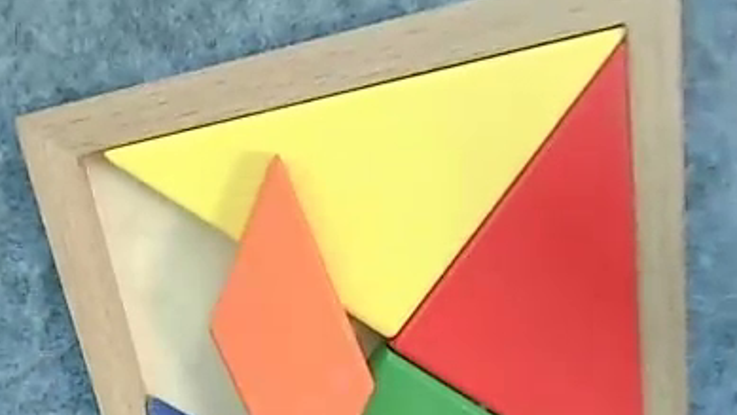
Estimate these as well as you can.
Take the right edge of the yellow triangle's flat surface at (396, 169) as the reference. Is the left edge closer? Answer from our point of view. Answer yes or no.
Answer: Yes.
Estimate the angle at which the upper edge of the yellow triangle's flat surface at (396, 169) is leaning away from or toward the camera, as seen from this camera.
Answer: 7° toward the camera.
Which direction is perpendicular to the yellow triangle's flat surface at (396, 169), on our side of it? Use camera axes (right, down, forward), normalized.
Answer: [0.18, 0.16, -0.97]
